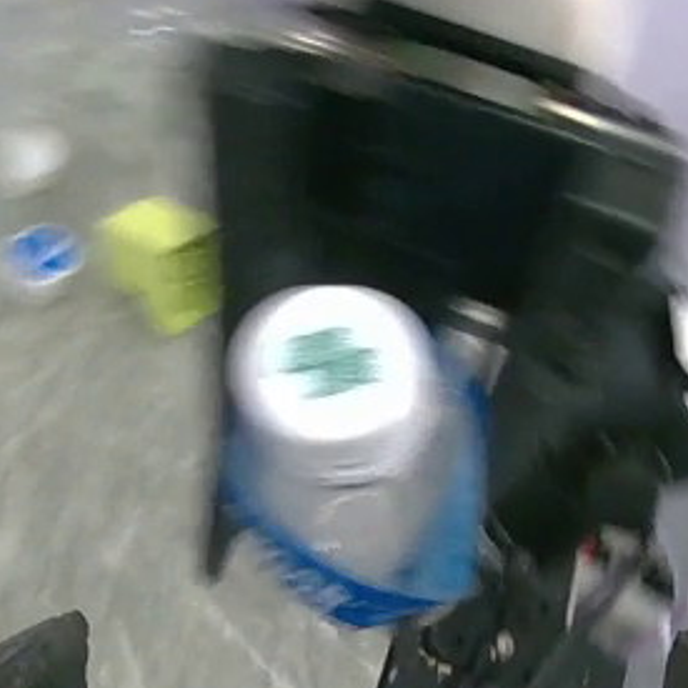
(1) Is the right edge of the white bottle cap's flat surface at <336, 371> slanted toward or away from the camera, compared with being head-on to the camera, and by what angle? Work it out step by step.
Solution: Normal (right, down, forward): x=-0.09, y=-0.42, z=-0.91
Result: 6 degrees toward.
